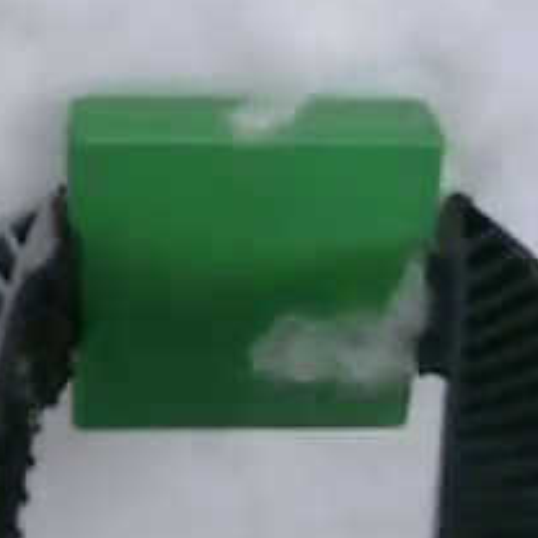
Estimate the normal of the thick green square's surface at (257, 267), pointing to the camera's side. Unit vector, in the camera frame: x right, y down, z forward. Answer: x=0.04, y=0.60, z=-0.80
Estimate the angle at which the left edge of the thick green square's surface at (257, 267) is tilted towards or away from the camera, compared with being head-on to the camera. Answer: 2 degrees towards.
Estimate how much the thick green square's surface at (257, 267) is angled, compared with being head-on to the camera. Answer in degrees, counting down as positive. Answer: 37
